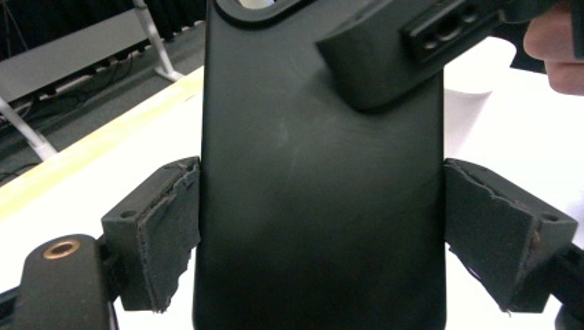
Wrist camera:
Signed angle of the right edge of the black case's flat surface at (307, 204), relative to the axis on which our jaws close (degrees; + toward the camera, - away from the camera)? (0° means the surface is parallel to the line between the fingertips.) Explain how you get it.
Normal (right, down, forward): x=-0.06, y=-0.04, z=-1.00
Line between the fingertips: x=1.00, y=0.00, z=0.00
Result: 3
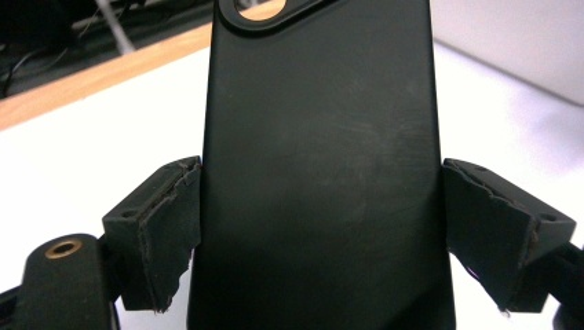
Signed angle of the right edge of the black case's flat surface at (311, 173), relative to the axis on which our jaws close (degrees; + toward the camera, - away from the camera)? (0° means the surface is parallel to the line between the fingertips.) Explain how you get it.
Normal (right, down, forward): x=-0.08, y=-0.15, z=-0.99
Line between the fingertips: x=1.00, y=0.00, z=0.00
Result: 5
